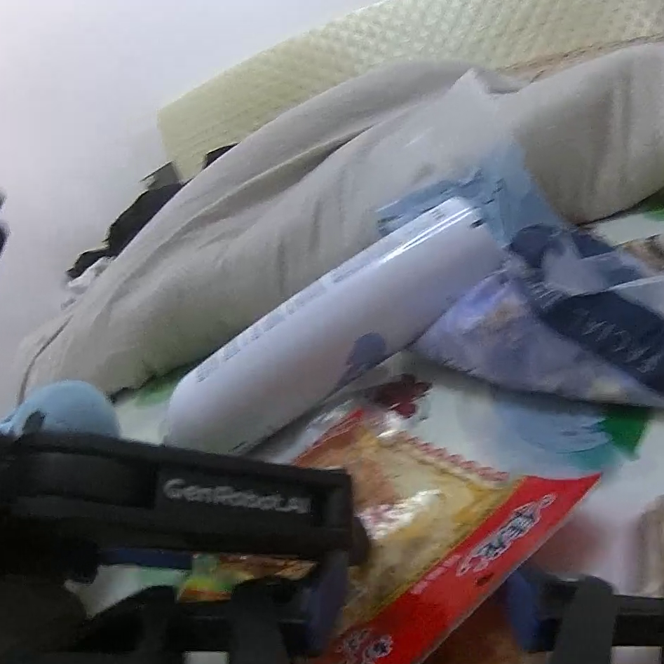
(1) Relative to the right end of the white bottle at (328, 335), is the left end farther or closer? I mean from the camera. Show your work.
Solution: Ends: left (171, 449); right (491, 232)
Axis, right to left (right, down, forward): x=-0.82, y=0.55, z=0.12
Result: Farther
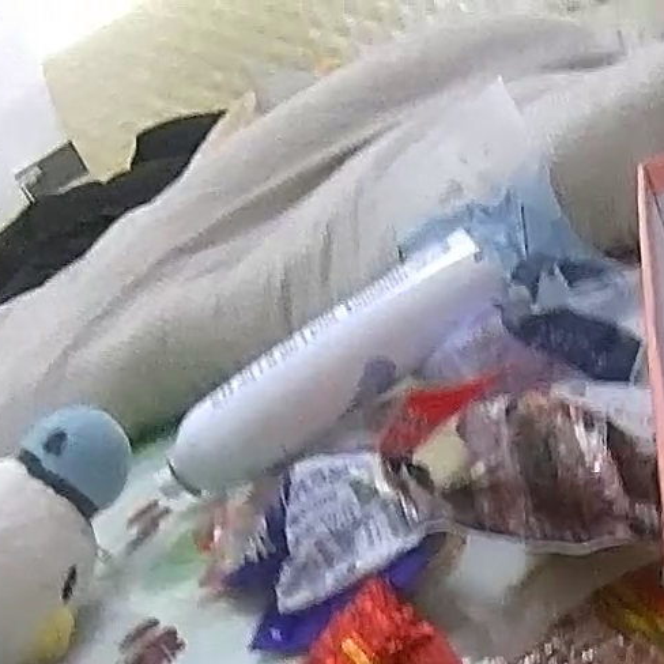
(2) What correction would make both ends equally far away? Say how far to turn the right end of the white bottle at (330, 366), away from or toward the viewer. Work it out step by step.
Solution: Ends: right (492, 257); left (175, 485)
Axis, left to right (right, down, forward): x=0.80, y=-0.59, z=-0.08
Result: Turn it away from the viewer by 6°
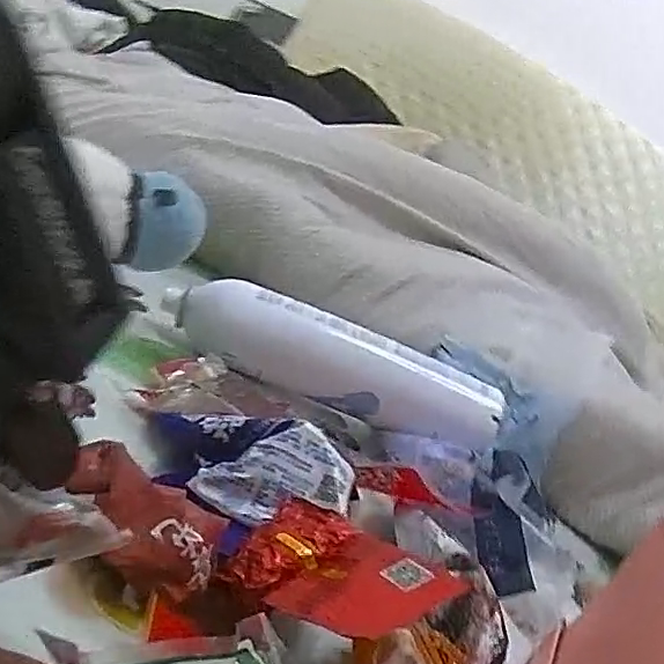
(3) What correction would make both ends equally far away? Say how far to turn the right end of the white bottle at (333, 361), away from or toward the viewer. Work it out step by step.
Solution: Ends: right (498, 432); left (164, 301)
Axis, left to right (right, down, forward): x=0.93, y=0.36, z=0.03
Result: Turn it toward the viewer by 3°
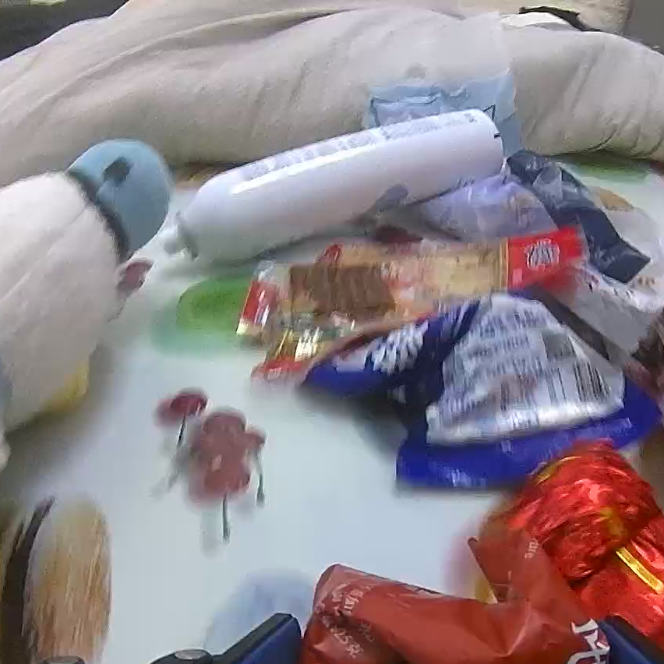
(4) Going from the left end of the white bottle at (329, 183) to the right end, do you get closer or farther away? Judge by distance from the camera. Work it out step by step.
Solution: Ends: right (500, 139); left (165, 246)
Axis, left to right (right, down, forward): x=0.90, y=-0.37, z=0.21
Result: Farther away
